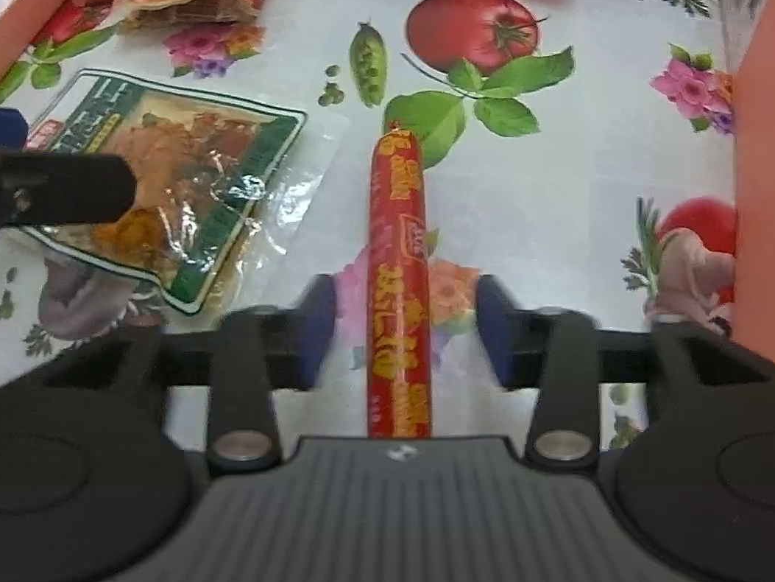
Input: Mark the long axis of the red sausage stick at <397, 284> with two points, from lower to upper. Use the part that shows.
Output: <403, 438> and <393, 129>
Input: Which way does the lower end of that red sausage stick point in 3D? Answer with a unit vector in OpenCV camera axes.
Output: [0.02, 0.87, -0.49]
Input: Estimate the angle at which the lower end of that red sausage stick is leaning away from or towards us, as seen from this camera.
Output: 33° towards
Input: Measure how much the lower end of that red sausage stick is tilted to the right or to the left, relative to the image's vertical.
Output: 2° right
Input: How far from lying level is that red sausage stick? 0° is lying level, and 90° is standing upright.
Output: 10°
